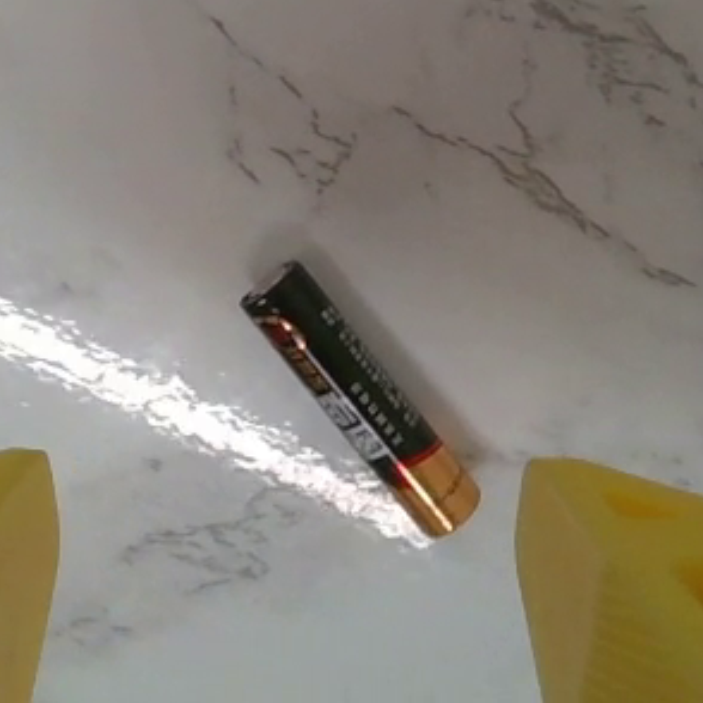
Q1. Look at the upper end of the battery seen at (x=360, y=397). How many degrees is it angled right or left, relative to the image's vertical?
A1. 39 degrees left

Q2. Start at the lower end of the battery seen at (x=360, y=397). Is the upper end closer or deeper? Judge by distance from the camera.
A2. closer

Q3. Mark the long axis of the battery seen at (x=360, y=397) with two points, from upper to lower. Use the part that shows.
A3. (x=266, y=280) and (x=462, y=523)

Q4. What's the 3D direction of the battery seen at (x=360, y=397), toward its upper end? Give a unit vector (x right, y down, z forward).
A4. [-0.60, -0.74, -0.30]

